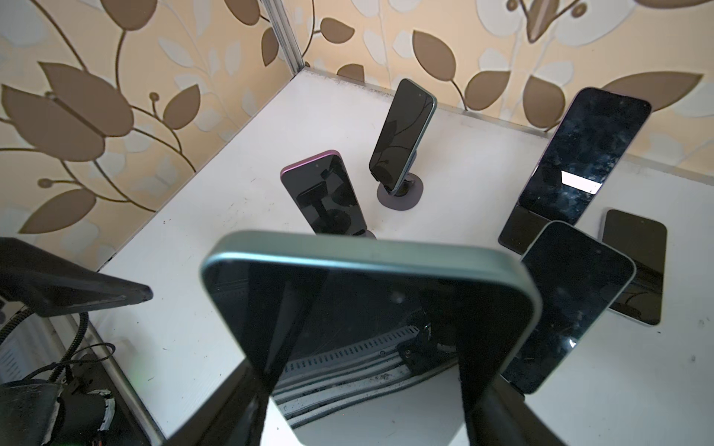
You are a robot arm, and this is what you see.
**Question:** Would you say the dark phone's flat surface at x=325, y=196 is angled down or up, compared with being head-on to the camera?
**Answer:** down

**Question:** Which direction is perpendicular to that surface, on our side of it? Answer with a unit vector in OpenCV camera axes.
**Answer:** x=0.25, y=0.74, z=-0.63

